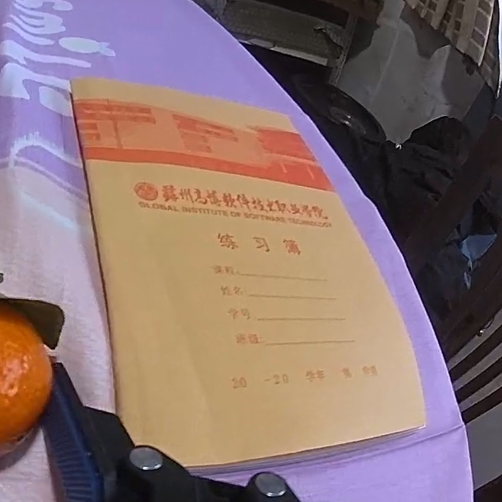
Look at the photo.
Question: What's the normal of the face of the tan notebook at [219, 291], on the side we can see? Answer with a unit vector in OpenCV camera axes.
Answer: (0.43, -0.67, -0.61)

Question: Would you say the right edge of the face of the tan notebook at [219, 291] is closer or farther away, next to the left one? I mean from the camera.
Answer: Farther away

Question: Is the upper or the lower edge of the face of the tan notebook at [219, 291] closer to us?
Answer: The lower edge

